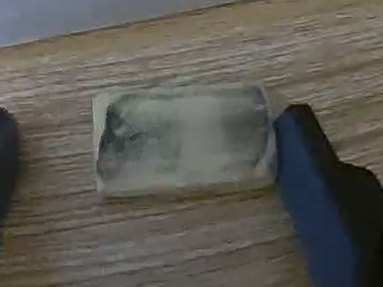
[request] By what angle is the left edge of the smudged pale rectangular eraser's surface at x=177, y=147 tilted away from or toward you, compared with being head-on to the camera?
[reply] toward by 2 deg
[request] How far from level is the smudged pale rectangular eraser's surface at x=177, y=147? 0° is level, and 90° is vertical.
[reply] 9 deg
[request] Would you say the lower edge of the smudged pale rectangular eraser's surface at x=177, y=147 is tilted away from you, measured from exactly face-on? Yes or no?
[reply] no
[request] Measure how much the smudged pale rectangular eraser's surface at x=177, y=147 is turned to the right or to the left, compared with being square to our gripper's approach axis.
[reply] left by 2 deg
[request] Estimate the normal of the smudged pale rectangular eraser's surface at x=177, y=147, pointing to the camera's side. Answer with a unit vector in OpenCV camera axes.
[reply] [0.06, -0.20, -0.98]
